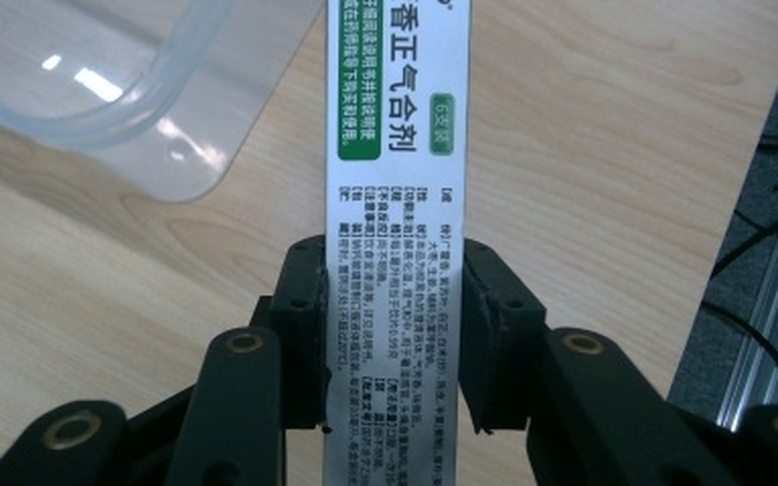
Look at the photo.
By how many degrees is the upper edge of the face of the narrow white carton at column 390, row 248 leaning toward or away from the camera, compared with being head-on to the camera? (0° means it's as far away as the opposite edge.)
toward by 2°
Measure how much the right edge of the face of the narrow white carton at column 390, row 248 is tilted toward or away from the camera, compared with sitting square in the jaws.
toward by 2°
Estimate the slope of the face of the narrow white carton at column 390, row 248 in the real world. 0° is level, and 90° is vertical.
11°
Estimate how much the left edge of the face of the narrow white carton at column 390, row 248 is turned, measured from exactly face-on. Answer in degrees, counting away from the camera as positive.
-4
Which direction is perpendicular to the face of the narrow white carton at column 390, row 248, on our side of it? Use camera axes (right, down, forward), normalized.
[0.06, 0.03, -1.00]
